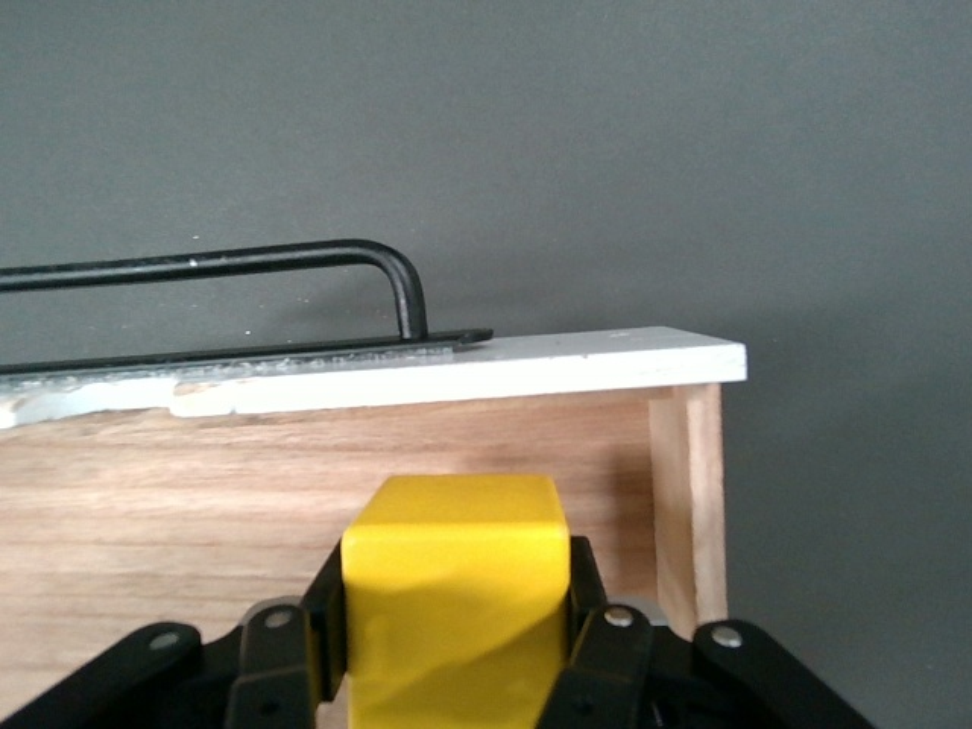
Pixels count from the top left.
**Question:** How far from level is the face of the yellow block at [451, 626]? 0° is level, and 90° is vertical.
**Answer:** 5°.

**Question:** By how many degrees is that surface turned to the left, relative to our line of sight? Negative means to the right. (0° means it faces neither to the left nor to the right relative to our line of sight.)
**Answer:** 5

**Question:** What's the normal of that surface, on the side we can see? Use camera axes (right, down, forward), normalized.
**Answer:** [-0.03, 0.05, -1.00]

